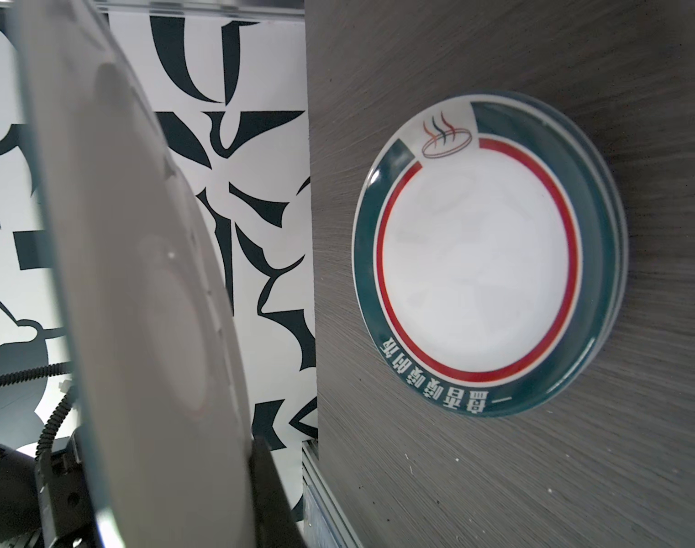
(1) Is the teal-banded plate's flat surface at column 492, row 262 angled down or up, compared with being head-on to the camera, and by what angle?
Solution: 3 degrees down.
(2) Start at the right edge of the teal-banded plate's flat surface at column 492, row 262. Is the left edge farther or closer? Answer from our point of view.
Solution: Farther.
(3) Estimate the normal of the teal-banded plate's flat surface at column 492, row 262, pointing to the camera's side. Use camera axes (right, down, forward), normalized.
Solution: (-0.87, 0.05, -0.48)
